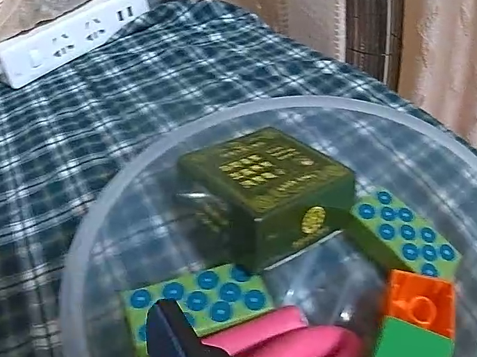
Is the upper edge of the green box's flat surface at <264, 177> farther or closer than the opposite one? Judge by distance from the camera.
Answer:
farther
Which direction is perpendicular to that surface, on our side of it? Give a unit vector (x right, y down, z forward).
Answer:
(0.02, -0.86, -0.52)
